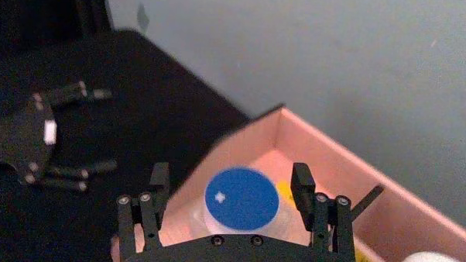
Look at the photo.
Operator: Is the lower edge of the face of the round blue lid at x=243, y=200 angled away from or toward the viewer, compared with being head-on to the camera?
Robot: Toward the viewer
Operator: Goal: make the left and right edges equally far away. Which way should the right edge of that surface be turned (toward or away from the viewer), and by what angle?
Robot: Turn it 2 degrees away from the viewer
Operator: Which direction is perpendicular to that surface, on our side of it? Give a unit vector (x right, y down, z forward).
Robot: (-0.05, -0.72, -0.69)
